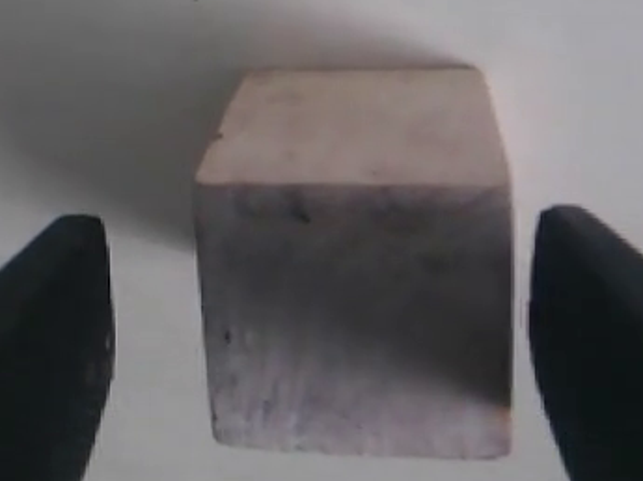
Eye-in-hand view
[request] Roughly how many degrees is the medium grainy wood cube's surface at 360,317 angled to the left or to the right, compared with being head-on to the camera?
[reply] 3° left
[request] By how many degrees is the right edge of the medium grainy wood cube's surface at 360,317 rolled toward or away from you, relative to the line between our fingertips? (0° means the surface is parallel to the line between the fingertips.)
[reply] 6° toward
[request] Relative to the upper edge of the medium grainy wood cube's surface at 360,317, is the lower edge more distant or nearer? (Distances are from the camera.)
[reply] More distant
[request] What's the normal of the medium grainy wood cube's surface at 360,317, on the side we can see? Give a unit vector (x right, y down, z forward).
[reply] [-0.08, 0.49, -0.87]
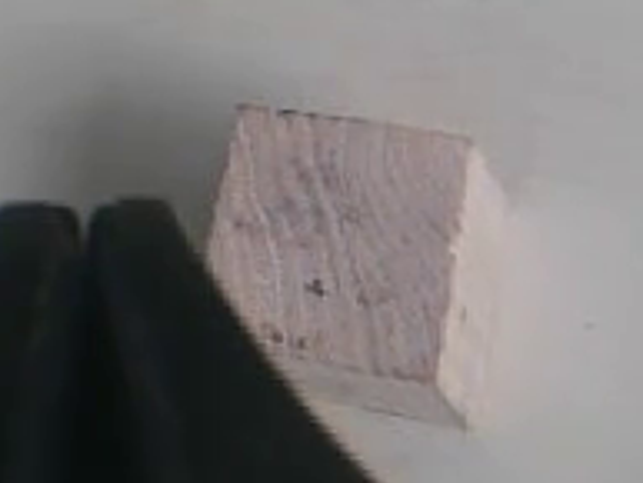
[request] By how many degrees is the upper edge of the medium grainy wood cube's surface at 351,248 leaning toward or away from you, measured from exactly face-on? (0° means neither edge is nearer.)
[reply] 13° away
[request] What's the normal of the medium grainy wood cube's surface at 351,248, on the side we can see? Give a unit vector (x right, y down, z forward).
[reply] [-0.22, -0.23, -0.95]
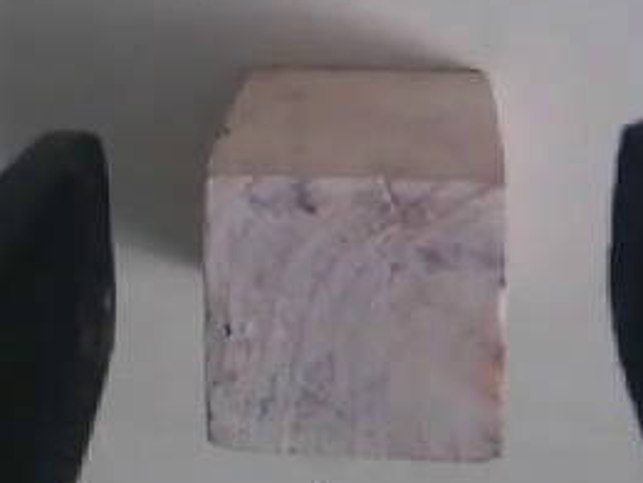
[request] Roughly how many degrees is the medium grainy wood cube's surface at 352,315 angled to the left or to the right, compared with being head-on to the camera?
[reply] 4° left
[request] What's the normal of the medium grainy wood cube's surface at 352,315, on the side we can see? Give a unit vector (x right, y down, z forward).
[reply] [-0.08, 0.44, -0.89]
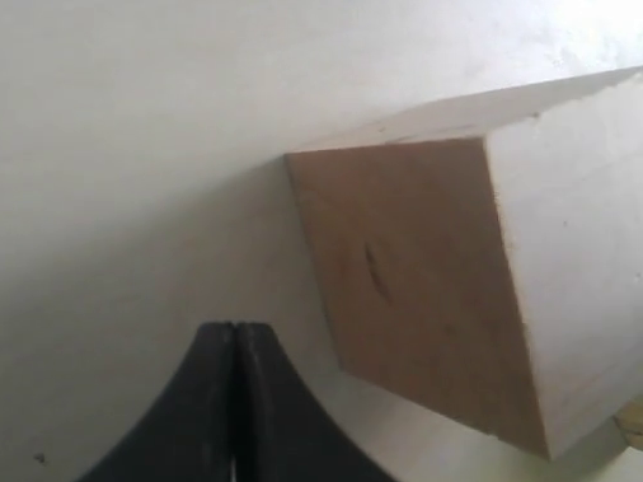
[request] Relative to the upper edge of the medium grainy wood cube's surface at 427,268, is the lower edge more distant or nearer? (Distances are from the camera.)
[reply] More distant
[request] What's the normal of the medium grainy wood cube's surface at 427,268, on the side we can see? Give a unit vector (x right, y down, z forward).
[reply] [-0.80, 0.32, -0.50]
